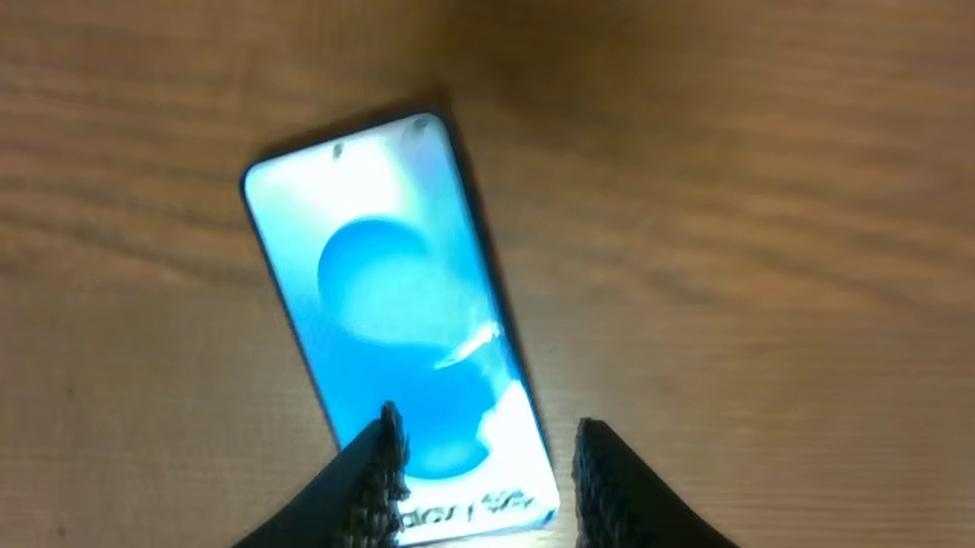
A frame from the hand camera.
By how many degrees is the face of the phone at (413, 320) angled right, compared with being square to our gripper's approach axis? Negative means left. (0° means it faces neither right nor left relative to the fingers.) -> 2
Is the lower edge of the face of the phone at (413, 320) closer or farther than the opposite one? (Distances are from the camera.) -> Farther.
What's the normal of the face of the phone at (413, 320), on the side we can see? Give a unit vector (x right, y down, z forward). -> [0.02, 0.20, -0.98]
